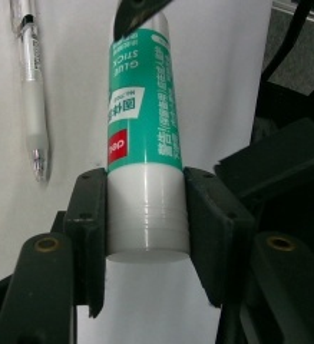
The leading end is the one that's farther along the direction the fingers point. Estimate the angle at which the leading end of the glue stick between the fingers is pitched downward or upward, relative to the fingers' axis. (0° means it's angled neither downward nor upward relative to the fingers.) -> 48° up.
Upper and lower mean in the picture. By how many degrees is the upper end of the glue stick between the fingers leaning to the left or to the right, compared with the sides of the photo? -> 3° left.
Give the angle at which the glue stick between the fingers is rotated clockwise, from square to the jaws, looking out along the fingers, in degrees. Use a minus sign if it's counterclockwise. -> -1
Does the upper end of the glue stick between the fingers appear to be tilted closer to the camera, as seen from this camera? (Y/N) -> N
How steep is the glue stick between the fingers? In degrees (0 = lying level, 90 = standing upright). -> 10°.
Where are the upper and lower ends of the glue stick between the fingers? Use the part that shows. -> <137, 15> and <149, 260>
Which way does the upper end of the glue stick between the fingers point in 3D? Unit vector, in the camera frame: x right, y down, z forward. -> x=-0.06, y=-0.91, z=0.42
